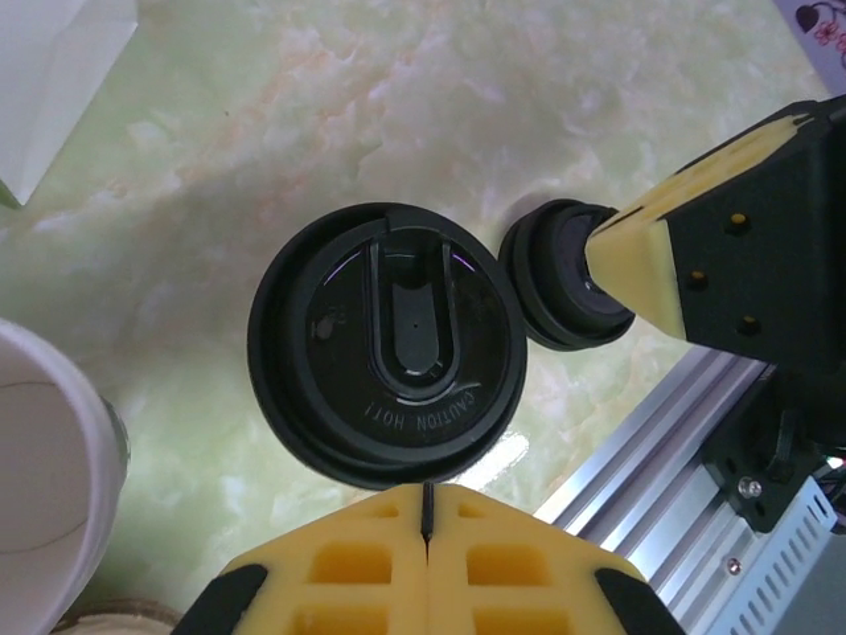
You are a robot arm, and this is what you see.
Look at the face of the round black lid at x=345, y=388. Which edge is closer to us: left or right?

the left edge

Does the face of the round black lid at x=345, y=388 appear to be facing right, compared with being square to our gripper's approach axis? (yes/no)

yes

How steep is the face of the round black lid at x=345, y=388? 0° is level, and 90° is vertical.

1 degree

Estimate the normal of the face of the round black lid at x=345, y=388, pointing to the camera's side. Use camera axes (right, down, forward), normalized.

x=0.35, y=-0.15, z=-0.93

